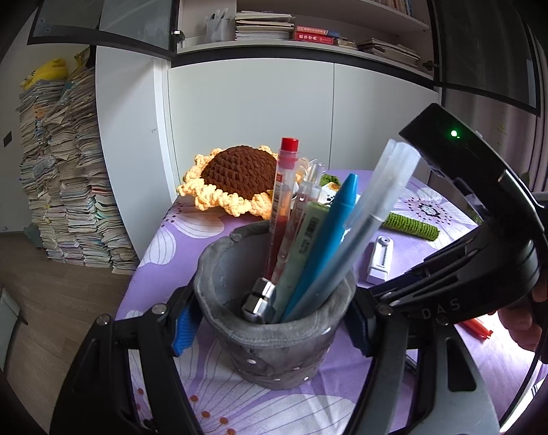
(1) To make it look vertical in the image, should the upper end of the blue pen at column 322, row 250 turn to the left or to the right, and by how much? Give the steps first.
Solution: Ends: upper column 357, row 175; lower column 281, row 321
Result: Turn it to the left by 27°.
